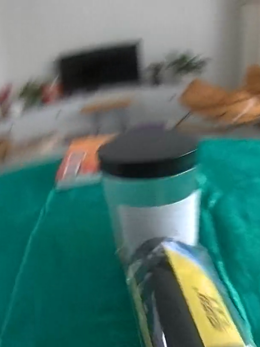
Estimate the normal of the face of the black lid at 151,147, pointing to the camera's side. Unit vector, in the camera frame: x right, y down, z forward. [-0.15, -0.89, -0.43]
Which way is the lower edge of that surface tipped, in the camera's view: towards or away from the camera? Towards the camera
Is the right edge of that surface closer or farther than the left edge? Closer
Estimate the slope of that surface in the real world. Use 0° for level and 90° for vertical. 2°
